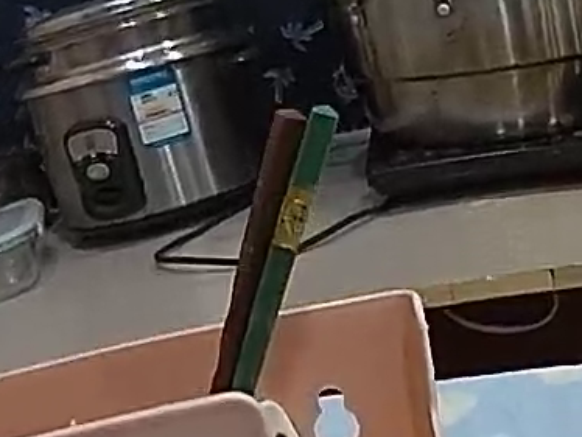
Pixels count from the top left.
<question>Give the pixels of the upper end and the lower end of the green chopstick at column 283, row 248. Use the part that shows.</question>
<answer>column 326, row 106 and column 242, row 392</answer>
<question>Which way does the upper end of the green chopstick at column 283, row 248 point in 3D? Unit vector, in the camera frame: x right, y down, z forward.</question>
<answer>(0.26, -0.93, -0.26)</answer>
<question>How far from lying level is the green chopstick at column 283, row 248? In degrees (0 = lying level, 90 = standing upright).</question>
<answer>62°</answer>
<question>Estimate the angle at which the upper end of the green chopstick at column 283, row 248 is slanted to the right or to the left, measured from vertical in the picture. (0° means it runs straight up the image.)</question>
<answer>16° right</answer>
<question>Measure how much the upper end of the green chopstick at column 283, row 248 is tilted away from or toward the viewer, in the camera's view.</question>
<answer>17° toward</answer>
